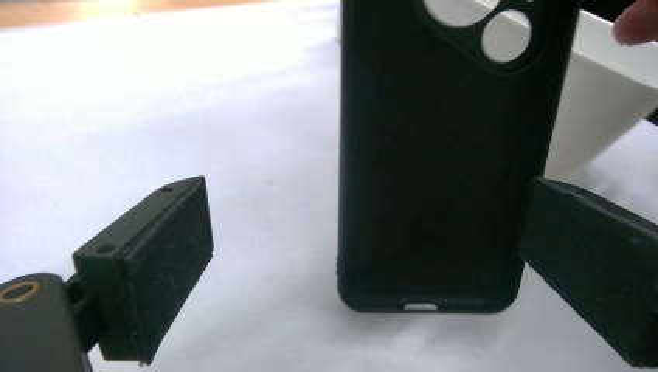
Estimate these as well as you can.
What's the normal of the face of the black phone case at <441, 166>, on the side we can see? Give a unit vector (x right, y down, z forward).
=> [-0.03, 0.34, -0.94]
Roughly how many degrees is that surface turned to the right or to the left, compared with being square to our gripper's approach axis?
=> Left by 2 deg
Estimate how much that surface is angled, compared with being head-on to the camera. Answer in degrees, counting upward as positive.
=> -18
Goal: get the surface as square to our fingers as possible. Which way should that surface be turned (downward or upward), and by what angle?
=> Turn it up by 3 deg
